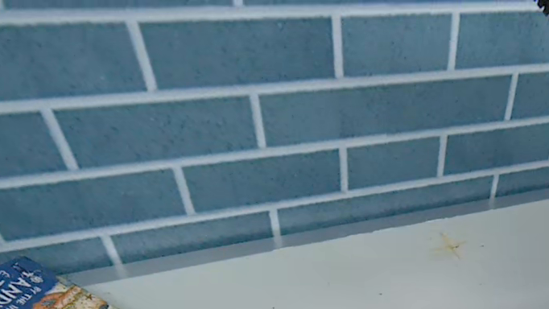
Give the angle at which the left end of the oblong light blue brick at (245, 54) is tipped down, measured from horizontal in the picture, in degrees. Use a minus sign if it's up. 3
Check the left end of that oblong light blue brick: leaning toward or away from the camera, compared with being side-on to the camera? Toward.
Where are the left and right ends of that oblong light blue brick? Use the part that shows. (149, 59) and (334, 50)
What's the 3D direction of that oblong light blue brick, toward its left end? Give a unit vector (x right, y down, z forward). (-0.97, 0.19, -0.17)
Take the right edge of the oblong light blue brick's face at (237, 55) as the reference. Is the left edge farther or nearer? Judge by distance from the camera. Nearer.
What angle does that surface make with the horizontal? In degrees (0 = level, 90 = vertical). 89°.
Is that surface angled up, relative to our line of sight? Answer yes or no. No.
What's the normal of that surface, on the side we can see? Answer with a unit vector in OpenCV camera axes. (0.24, 0.51, -0.83)
